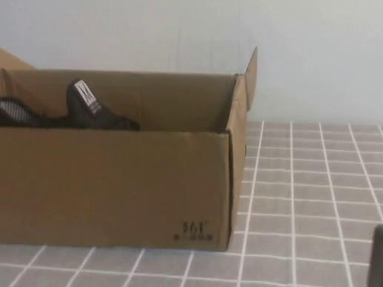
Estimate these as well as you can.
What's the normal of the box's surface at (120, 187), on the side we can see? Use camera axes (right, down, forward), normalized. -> [-0.14, 0.45, -0.88]
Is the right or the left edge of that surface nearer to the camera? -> the right edge
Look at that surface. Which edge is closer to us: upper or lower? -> the upper edge
